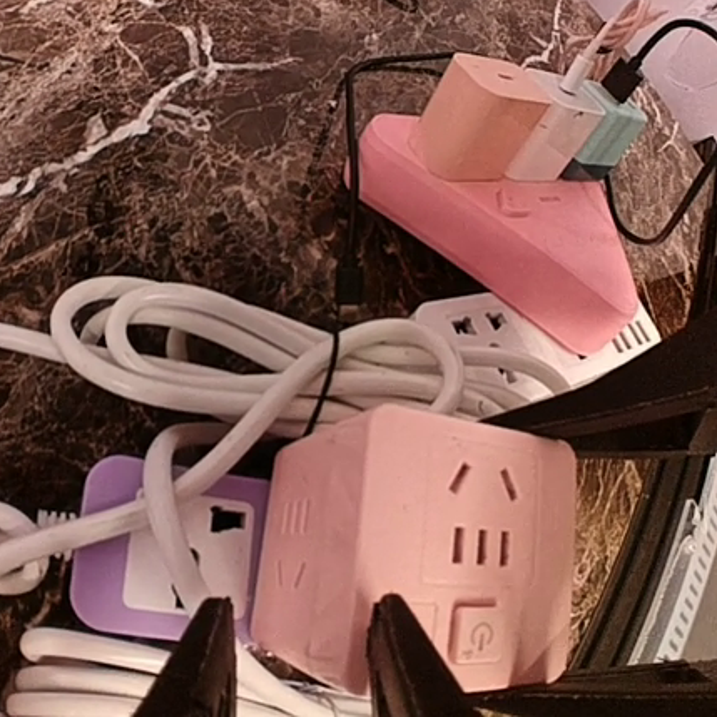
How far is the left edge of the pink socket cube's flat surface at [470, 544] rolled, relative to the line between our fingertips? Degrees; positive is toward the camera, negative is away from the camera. 23
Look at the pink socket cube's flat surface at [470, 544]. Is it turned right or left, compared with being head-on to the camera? Right
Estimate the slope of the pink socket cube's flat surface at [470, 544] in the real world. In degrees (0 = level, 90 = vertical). 8°
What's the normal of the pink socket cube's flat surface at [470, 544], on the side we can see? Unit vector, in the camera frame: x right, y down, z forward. [0.46, -0.29, -0.84]
